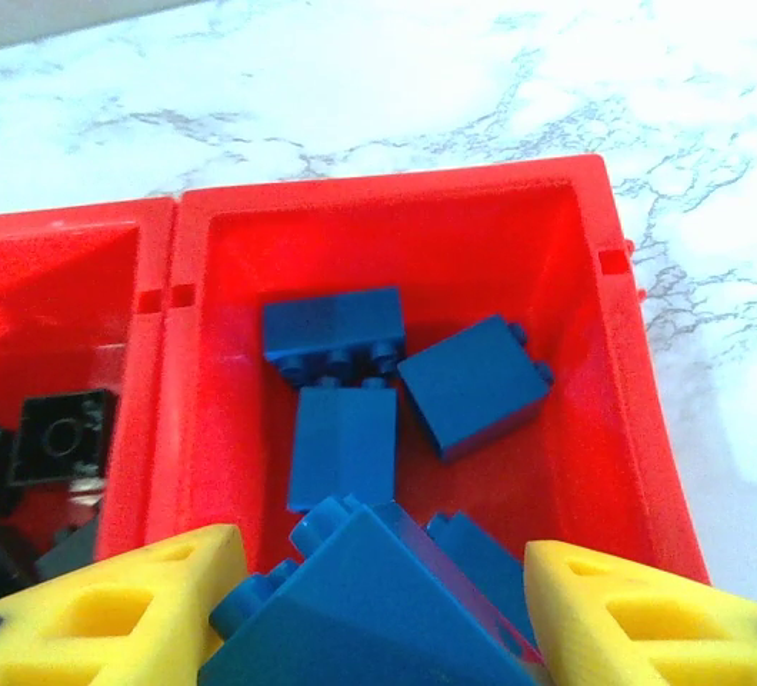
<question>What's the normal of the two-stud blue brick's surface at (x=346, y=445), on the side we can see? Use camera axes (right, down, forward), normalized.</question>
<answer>(-0.11, -0.42, -0.90)</answer>
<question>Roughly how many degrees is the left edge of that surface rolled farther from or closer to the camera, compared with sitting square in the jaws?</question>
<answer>5° farther</answer>
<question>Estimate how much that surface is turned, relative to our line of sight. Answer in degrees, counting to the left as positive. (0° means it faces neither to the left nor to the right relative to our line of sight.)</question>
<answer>10</answer>
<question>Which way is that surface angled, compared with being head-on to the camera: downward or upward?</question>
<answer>Up</answer>
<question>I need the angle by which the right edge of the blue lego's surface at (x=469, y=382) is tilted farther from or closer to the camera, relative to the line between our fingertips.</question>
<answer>4° closer</answer>
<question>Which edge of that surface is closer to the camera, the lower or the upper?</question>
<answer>Lower</answer>
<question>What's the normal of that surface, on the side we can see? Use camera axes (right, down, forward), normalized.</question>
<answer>(-0.09, -0.37, -0.93)</answer>
